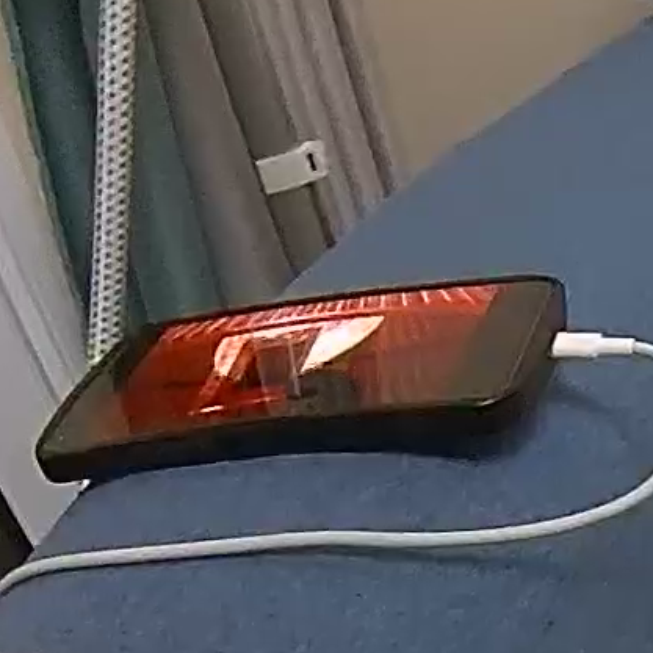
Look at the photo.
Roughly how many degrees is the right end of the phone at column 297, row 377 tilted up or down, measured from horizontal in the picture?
8° up
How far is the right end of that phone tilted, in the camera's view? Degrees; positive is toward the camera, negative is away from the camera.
25
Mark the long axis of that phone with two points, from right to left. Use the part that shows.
column 566, row 349 and column 33, row 426
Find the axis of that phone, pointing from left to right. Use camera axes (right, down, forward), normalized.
x=0.92, y=-0.09, z=-0.37
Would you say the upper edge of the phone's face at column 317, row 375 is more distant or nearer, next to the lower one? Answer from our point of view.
More distant
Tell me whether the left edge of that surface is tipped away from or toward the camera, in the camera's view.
Away from the camera
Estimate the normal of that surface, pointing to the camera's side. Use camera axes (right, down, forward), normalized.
x=-0.26, y=-0.86, z=-0.44
